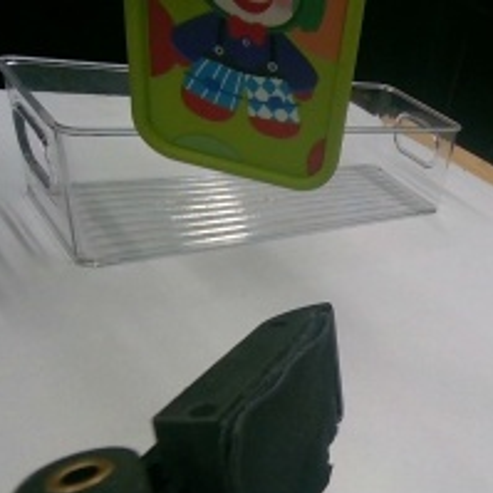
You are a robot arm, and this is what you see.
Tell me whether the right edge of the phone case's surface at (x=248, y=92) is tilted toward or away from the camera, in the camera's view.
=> Toward.
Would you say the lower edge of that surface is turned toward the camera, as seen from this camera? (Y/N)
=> N
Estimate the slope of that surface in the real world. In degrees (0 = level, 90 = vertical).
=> 87 degrees.
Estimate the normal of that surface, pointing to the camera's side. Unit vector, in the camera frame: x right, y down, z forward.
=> x=-0.28, y=0.52, z=-0.81
